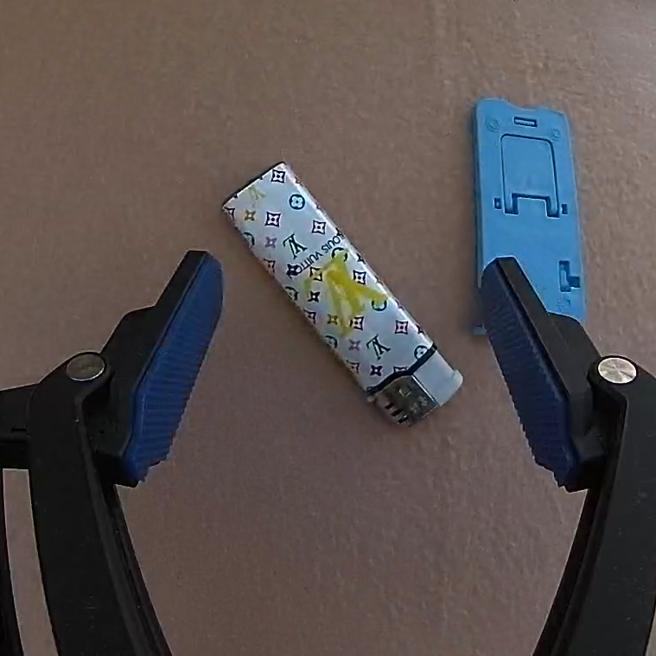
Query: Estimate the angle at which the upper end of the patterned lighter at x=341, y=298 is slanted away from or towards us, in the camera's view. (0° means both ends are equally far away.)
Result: 4° towards us.
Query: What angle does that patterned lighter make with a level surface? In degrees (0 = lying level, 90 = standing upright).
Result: 1°.
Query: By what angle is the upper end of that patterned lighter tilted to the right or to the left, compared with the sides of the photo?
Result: 39° to the left.
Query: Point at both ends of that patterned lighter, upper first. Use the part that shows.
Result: x=251, y=182 and x=435, y=410
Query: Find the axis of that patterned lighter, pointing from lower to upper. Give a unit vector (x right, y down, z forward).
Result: [-0.62, -0.78, -0.10]
